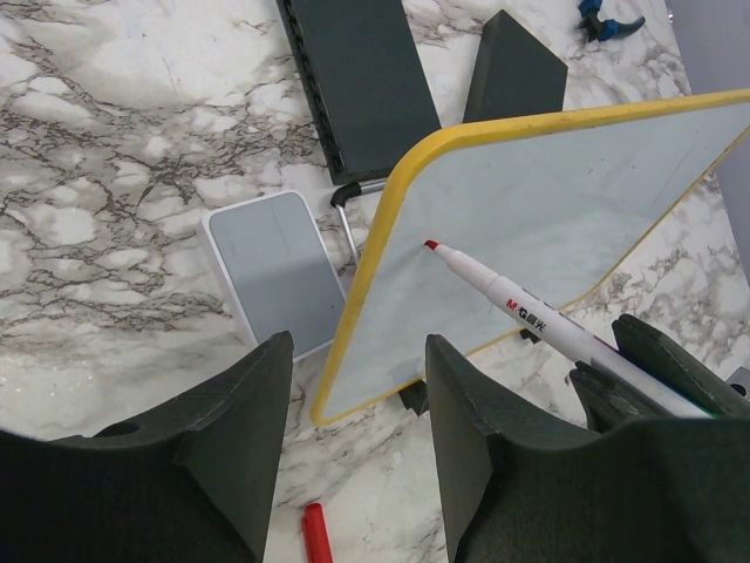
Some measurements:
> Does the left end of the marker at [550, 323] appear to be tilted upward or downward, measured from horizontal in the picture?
up
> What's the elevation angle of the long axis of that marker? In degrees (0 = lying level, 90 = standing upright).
53 degrees
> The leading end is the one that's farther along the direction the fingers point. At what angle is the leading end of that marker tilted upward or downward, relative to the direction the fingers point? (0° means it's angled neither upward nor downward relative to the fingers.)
16 degrees down
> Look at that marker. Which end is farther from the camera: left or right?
left
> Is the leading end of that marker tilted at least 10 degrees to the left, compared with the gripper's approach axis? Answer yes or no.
yes
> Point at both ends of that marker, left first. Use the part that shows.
[425, 242] and [704, 424]
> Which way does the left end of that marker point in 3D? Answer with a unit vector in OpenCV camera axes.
[-0.55, -0.46, 0.70]
